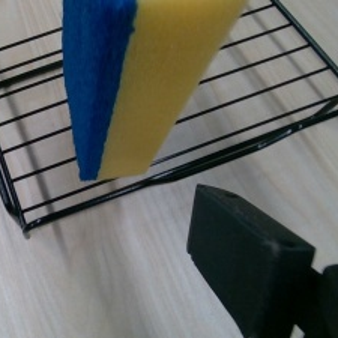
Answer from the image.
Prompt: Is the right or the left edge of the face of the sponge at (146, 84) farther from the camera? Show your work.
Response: Normal (right, down, forward): x=0.20, y=0.88, z=-0.43
Result: the right edge

